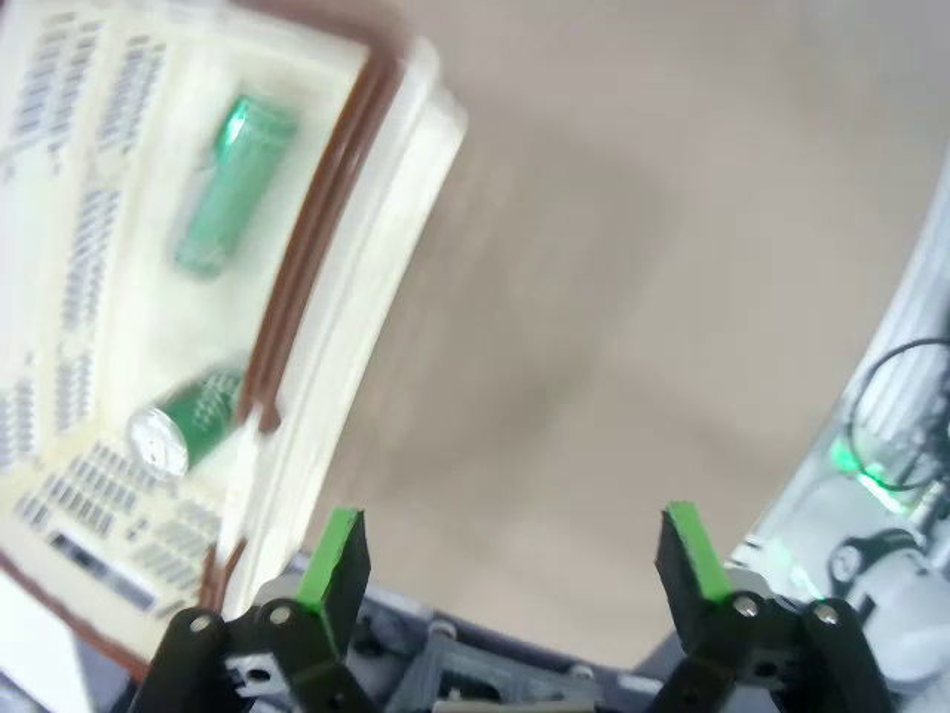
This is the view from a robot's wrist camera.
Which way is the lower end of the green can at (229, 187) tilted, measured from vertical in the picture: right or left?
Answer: left
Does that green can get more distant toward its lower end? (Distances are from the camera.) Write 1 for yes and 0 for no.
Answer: 1
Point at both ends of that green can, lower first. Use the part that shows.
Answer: (194, 276) and (268, 101)
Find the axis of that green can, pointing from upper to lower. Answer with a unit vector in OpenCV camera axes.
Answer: (-0.51, 0.80, 0.33)
